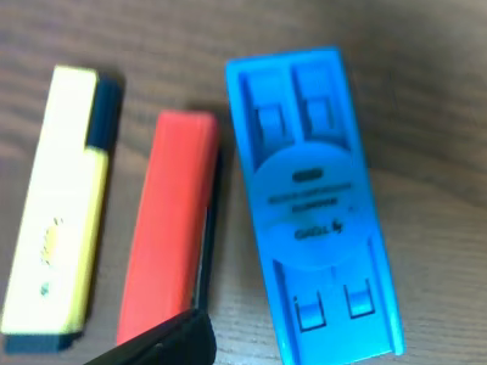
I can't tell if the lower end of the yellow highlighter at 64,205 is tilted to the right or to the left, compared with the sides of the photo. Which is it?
left
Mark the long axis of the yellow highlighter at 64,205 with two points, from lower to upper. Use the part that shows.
40,353 and 87,68
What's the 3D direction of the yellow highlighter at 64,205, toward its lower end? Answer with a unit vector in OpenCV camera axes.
x=-0.09, y=0.98, z=-0.15
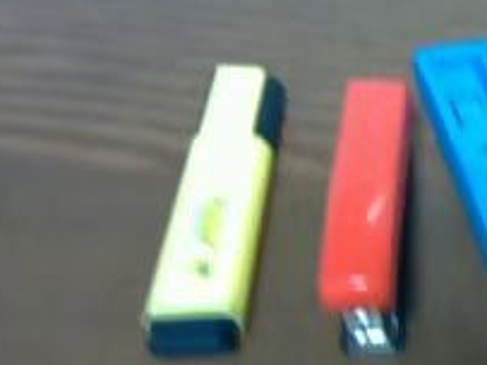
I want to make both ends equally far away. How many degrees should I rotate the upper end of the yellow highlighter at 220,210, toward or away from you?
turn it toward me by 38°
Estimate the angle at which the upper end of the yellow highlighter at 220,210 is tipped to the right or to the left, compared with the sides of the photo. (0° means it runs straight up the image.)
right by 14°
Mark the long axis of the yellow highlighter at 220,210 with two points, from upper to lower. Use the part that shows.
255,66 and 185,357
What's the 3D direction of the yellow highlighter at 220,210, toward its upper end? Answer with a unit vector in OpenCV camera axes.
x=0.17, y=-0.76, z=0.63
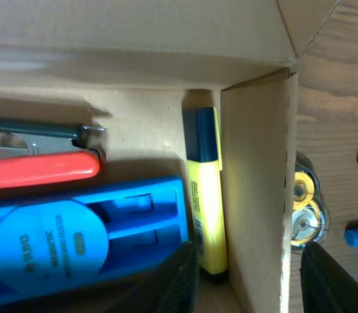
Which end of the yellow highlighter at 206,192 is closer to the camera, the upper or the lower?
upper
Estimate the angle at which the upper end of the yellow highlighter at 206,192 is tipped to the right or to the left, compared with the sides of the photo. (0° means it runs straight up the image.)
left by 4°
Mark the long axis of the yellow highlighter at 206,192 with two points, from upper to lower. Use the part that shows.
200,108 and 213,281
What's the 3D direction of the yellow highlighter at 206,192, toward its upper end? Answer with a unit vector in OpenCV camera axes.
x=-0.08, y=-0.99, z=-0.13
